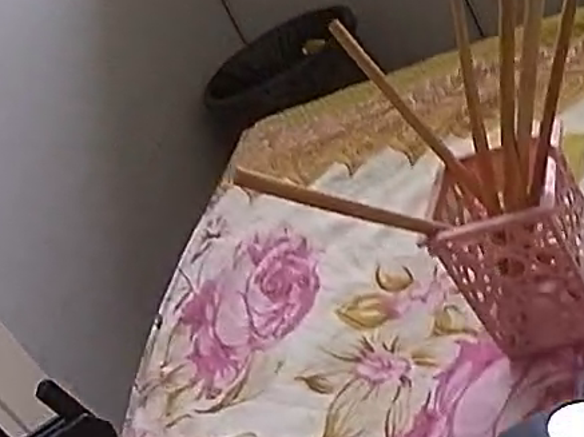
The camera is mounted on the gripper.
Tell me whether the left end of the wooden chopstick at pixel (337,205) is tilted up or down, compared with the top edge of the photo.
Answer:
up
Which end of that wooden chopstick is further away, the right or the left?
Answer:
right
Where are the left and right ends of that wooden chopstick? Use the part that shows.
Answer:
(232,176) and (443,231)
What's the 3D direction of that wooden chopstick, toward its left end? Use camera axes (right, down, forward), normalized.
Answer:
x=-0.88, y=-0.19, z=-0.44
